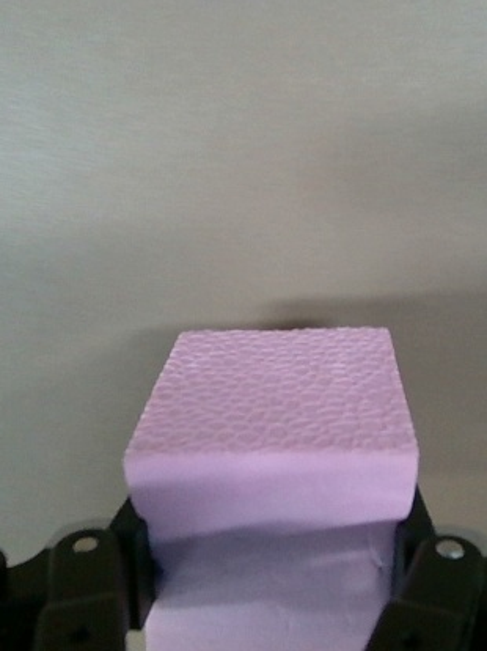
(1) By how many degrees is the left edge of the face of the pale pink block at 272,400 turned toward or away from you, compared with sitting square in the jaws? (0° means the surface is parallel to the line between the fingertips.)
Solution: 2 degrees toward me.
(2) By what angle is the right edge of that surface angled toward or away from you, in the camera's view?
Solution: 1 degree toward me.
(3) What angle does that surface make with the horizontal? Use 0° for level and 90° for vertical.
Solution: 82 degrees.
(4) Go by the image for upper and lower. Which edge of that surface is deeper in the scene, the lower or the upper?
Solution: The upper edge.
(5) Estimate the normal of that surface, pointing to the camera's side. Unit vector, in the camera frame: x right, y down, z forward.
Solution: [-0.02, -0.91, -0.42]
